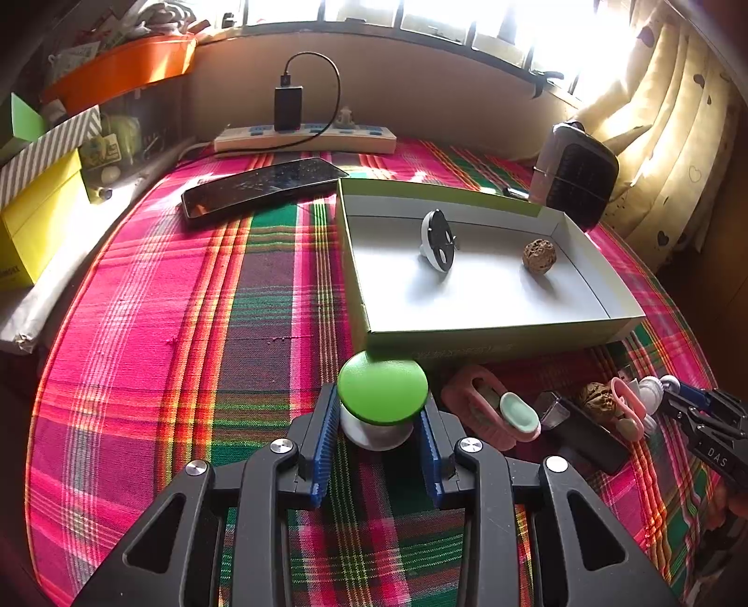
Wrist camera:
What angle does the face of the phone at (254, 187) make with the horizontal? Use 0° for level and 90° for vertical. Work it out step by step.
Normal (right, down, forward): x=0.14, y=-0.67, z=-0.73
Up: x=0.14, y=-0.67, z=-0.73
Result: 0 deg
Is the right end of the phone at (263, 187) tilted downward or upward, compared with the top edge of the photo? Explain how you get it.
Ends: right (346, 169); left (182, 214)
Result: upward
